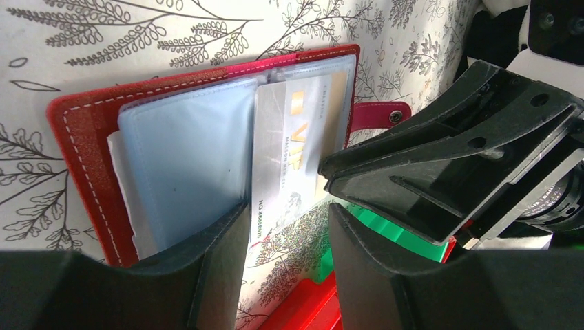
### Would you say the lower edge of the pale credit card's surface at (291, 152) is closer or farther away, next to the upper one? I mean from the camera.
farther away

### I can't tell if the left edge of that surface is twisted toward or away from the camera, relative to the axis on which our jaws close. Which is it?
toward

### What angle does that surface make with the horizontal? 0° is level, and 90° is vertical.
2 deg

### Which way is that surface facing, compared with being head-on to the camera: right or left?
right

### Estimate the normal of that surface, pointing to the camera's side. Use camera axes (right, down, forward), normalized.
[0.76, 0.37, -0.53]

